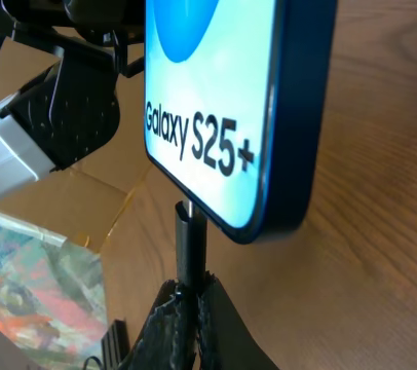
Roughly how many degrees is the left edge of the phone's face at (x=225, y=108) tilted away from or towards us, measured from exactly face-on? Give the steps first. Normal (right, down, forward): [-0.90, 0.07, -0.44]
Result: Away by 61 deg
